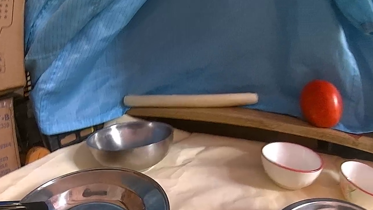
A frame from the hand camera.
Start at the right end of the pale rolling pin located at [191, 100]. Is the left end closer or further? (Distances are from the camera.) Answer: Further.
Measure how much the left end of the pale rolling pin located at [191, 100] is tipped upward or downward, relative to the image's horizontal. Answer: Down by 1°.
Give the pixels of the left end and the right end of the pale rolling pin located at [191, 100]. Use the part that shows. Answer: [124, 104] and [258, 101]
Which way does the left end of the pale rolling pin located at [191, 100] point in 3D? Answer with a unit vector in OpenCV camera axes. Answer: x=-0.98, y=0.03, z=0.19
